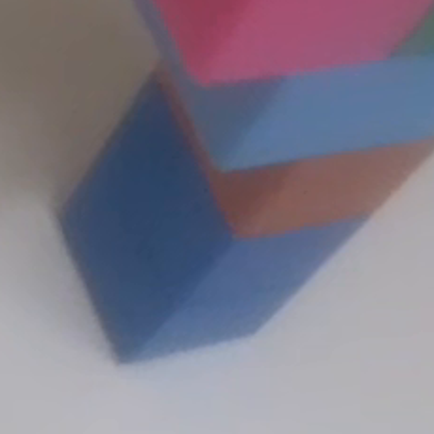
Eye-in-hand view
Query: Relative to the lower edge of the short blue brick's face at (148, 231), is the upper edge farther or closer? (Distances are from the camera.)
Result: Closer.
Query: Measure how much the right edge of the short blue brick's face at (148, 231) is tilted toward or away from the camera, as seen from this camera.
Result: 48° toward.
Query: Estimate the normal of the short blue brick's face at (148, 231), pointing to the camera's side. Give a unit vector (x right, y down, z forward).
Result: [-0.69, 0.14, -0.71]
